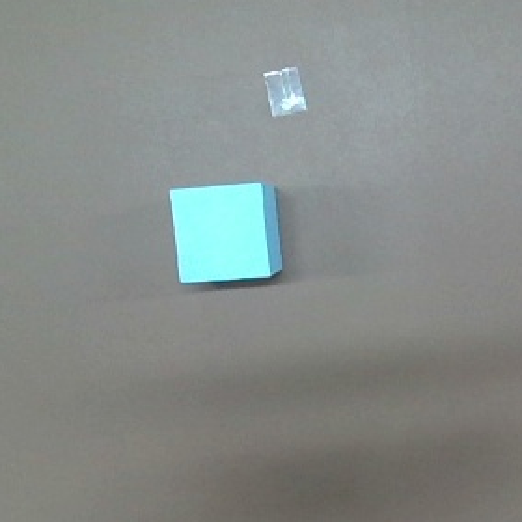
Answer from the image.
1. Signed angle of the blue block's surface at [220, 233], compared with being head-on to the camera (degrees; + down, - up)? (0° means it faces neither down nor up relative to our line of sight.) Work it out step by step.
Normal (right, down, forward): [-0.11, 0.14, -0.98]
Result: 6
